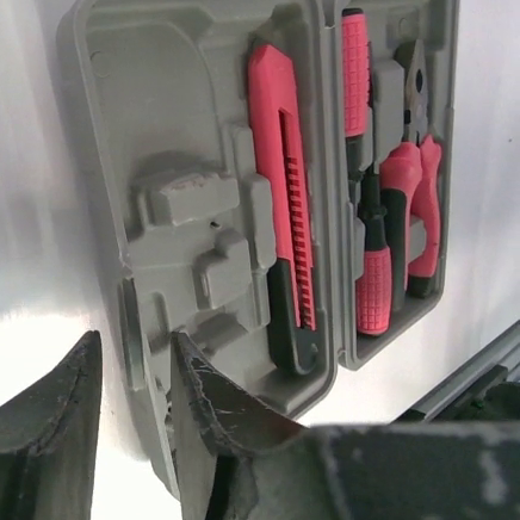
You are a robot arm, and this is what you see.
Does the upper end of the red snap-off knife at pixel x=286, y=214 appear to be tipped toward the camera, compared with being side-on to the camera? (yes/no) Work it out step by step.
Ends: upper x=270, y=43; lower x=301, y=374
Axis, lower to upper (right, down, forward): [-0.11, -0.94, -0.33]
Result: yes
